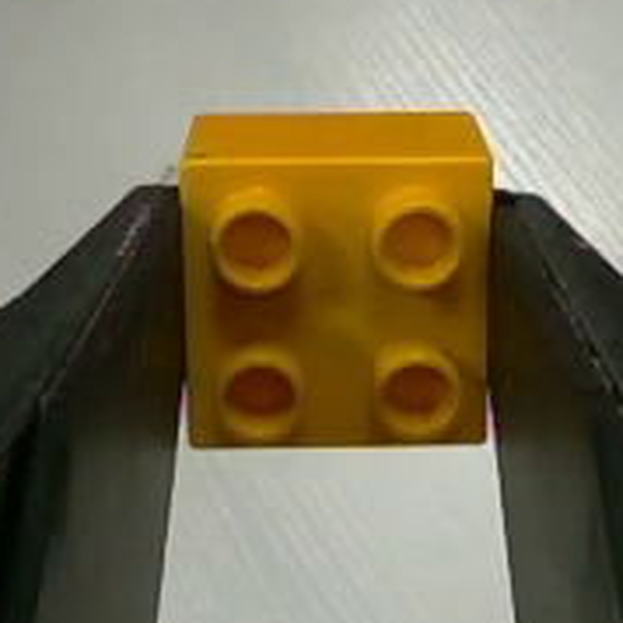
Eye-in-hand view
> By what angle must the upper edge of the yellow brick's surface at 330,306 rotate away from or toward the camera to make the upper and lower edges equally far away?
Turn it 20° away from the camera.
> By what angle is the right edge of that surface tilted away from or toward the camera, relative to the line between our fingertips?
0°.
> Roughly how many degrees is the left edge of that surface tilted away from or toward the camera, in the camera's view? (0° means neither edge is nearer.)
1° away from the camera.
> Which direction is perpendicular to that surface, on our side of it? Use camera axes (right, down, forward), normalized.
x=-0.03, y=0.35, z=-0.94
